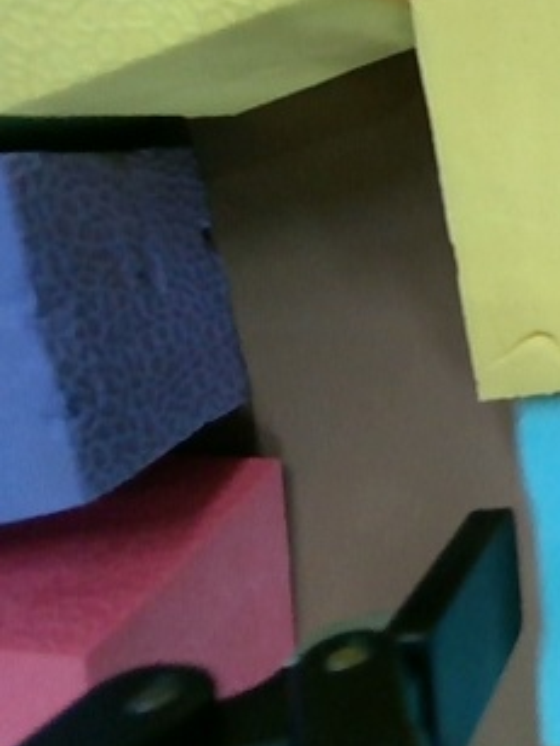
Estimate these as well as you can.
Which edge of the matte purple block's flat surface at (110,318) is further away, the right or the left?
Right.
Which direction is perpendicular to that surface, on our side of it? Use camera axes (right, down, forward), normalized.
(0.90, -0.13, -0.42)
